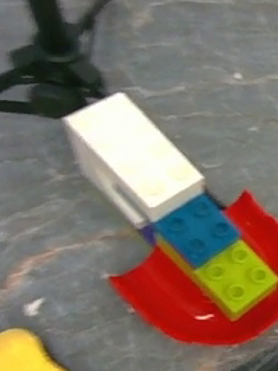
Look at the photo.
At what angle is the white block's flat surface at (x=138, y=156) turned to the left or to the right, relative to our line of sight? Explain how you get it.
Normal (right, down, forward): (-0.12, -0.40, -0.91)
Result: 7 degrees to the left

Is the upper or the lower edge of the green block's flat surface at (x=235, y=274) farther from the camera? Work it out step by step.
Normal (right, down, forward): (-0.11, -0.40, -0.91)
Result: the upper edge

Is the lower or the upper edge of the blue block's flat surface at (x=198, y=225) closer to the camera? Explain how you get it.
Normal (right, down, forward): (-0.03, -0.31, -0.95)
Result: the lower edge

